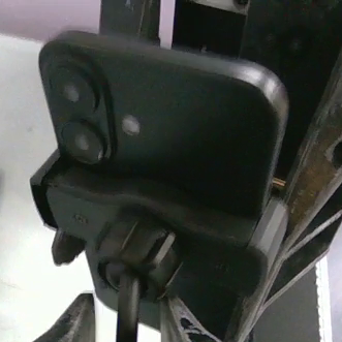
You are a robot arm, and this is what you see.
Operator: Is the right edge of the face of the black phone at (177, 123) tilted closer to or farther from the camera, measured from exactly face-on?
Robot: Closer.
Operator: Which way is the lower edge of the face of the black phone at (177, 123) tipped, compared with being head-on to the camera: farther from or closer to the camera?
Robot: Farther.
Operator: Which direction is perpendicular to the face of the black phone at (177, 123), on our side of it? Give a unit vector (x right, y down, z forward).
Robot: x=-0.41, y=0.58, z=-0.71
